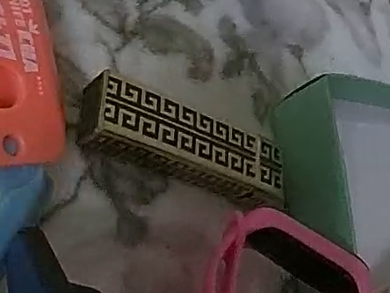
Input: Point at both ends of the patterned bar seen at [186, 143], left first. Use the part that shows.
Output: [81, 101] and [289, 187]
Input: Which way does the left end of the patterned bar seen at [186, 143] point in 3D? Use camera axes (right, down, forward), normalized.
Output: [-0.77, -0.31, -0.56]
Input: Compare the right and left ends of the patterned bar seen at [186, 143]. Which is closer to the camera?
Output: The left end
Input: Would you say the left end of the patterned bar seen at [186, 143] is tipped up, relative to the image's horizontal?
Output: Yes
